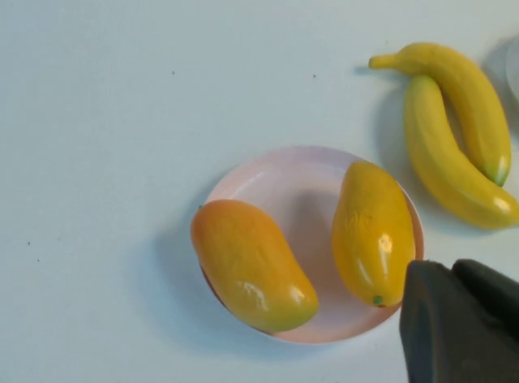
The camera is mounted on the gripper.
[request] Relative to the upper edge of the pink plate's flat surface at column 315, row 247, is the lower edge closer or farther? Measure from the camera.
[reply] closer
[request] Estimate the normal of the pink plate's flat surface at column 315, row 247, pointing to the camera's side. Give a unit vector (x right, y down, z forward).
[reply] x=-0.04, y=-0.57, z=-0.82
